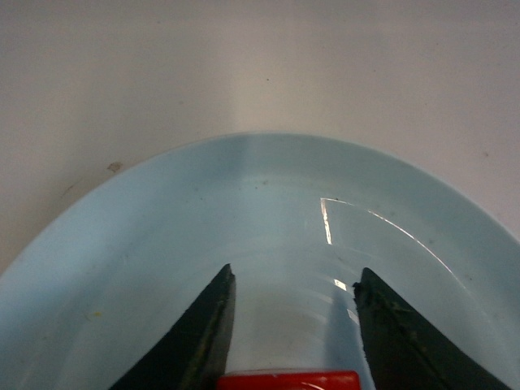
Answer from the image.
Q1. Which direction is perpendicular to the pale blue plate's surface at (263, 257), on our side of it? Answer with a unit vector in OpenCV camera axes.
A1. [0.00, -0.48, -0.88]

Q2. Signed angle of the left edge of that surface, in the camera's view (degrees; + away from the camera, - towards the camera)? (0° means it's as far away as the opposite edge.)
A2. -1

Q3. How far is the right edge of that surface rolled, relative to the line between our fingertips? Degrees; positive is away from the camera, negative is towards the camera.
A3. 2

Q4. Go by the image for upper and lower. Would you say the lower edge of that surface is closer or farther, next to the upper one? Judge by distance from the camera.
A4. Closer

